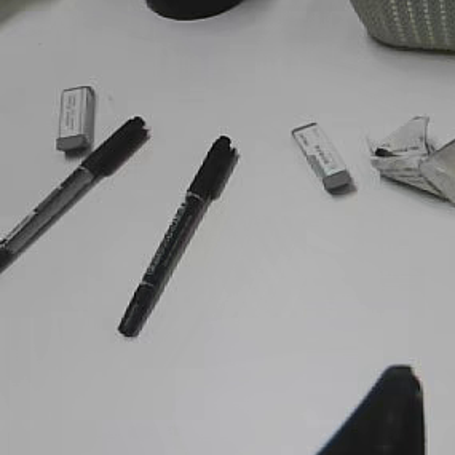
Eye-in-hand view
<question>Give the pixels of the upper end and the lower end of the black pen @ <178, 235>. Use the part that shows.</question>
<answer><231, 140> and <123, 335></answer>
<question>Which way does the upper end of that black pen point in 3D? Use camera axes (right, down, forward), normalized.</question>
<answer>[0.37, -0.77, 0.53]</answer>
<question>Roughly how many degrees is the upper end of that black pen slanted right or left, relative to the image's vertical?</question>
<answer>29° right.</answer>
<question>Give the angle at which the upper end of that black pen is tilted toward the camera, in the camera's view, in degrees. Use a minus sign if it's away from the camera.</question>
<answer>-30</answer>
